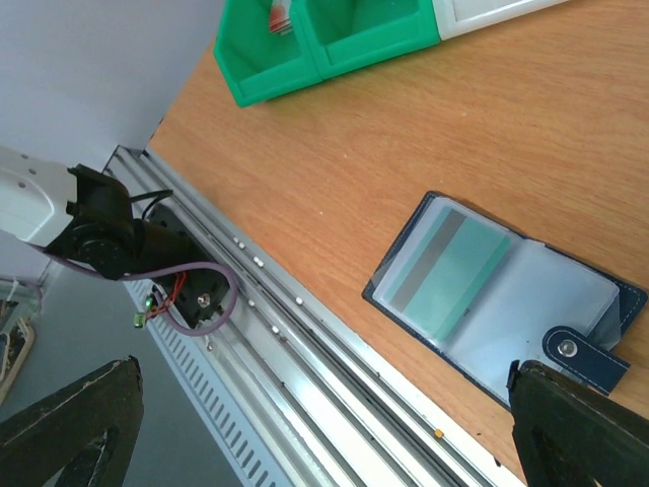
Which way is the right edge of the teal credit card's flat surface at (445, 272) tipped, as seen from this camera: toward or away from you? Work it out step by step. Normal (right, down, forward): x=-0.49, y=-0.24, z=-0.84
Result: Toward
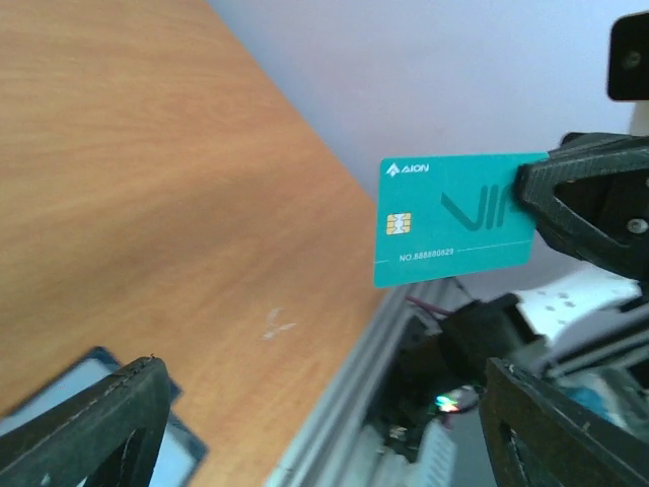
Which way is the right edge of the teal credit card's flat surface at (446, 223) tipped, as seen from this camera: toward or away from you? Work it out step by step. Normal (right, down, forward): x=0.35, y=0.27, z=-0.90
Result: Away
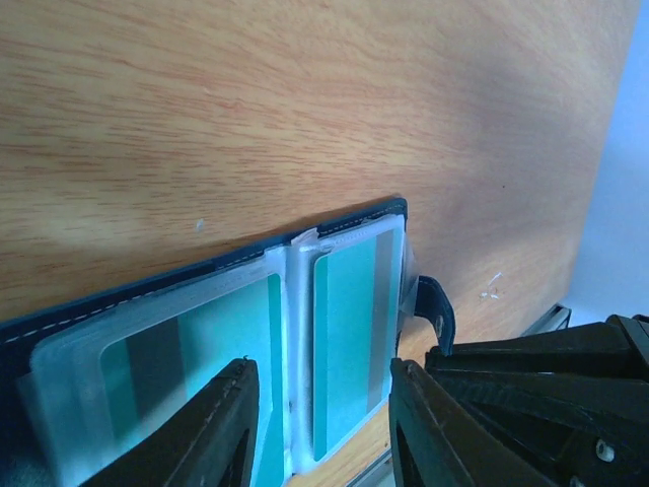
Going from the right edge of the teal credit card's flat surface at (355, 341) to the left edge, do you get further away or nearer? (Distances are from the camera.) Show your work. Normal (right, down, forward): x=0.75, y=0.20, z=-0.63
Result: Nearer
